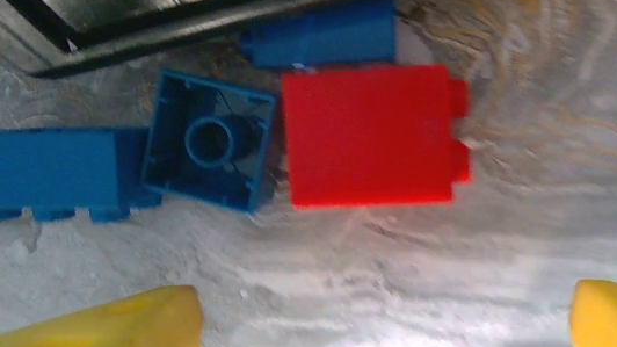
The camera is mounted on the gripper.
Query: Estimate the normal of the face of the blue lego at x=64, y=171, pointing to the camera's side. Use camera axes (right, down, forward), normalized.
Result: (-0.24, 0.16, -0.96)
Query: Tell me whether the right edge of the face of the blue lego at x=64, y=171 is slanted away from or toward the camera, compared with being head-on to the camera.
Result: toward
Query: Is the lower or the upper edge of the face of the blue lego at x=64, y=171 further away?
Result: lower
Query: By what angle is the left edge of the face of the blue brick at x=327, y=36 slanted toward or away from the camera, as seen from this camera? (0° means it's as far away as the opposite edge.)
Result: away by 10°
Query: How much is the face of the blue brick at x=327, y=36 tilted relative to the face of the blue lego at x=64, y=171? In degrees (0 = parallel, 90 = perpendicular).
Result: 3°
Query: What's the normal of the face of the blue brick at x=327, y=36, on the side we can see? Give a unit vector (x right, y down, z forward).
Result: (-0.22, 0.20, -0.96)
